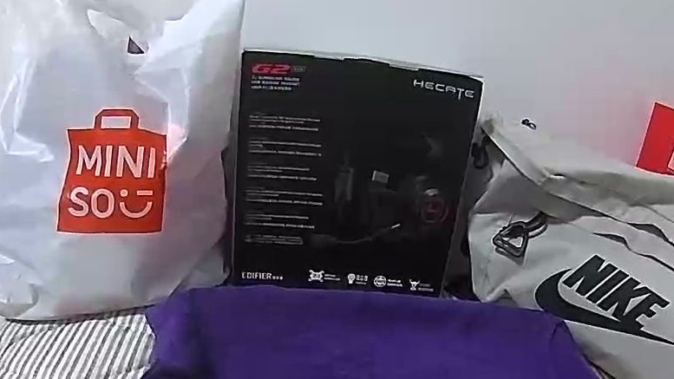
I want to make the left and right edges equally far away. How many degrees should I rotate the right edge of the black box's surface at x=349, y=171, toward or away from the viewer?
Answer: Turn it 6° toward the viewer.
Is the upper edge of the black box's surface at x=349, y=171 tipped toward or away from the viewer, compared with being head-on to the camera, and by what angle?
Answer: 13° toward.
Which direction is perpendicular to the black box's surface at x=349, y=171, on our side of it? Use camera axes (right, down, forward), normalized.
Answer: (0.08, 0.26, -0.96)
